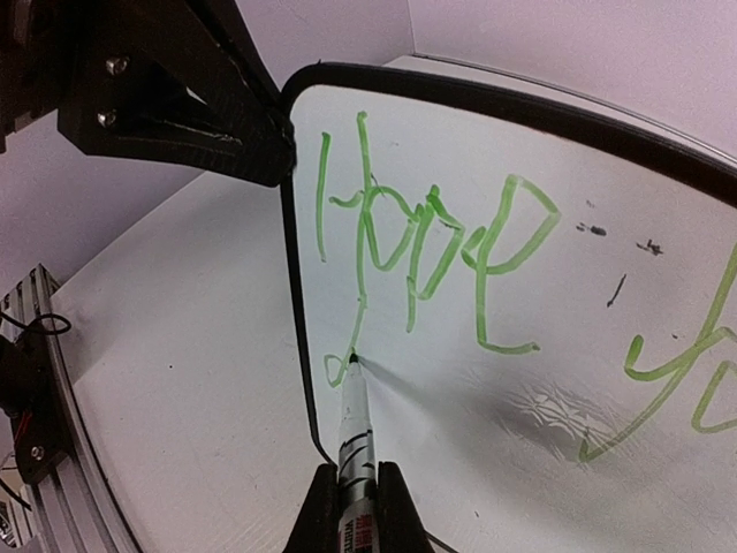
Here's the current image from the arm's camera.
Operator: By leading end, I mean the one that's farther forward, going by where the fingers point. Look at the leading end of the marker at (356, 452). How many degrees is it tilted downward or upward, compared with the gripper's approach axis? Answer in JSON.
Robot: {"direction": "down", "degrees": 2}
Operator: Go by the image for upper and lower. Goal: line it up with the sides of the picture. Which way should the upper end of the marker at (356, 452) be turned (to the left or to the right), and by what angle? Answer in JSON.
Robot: {"turn": "right", "degrees": 1}
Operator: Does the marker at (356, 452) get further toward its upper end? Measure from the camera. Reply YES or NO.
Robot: YES
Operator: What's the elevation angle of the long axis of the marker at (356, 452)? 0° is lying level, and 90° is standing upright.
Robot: 25 degrees
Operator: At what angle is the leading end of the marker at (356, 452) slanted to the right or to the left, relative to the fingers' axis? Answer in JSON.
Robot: {"direction": "left", "degrees": 1}
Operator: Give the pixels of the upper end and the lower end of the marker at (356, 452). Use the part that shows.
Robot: (354, 353) and (358, 552)
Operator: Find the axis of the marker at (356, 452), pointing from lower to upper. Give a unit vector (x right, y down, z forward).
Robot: x=-0.04, y=-0.40, z=0.91
